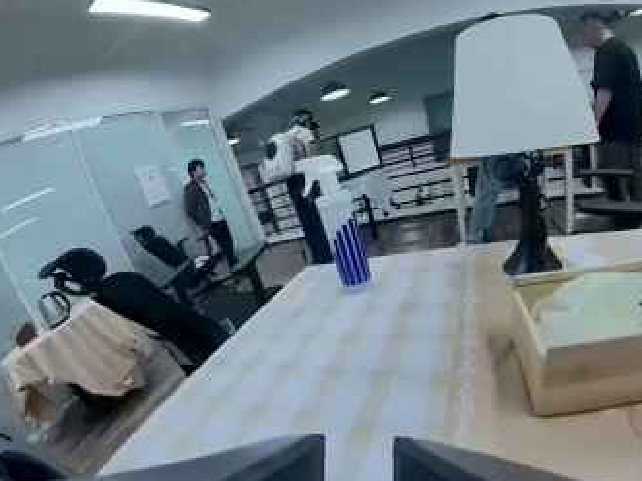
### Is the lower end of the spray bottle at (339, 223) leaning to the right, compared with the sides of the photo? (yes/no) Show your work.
Ends: lower (360, 290); upper (318, 154)
Result: yes

